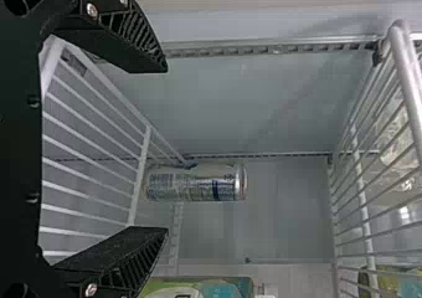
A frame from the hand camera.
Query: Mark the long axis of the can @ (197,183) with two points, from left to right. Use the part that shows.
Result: (143,184) and (246,182)
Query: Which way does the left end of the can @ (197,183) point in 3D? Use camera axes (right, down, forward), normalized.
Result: [-0.97, 0.03, 0.25]
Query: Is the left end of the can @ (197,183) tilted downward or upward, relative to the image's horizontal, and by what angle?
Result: 1° downward
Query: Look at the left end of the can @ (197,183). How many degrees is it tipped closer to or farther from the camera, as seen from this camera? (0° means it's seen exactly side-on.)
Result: 18° farther from the camera
